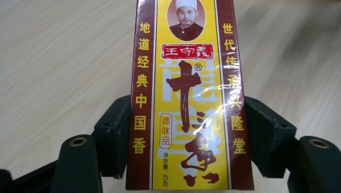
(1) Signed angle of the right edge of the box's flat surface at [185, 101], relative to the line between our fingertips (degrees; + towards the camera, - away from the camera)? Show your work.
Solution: Normal (right, down, forward): (0.01, -0.26, -0.97)
Line between the fingertips: (1.00, 0.00, 0.00)
Result: -1
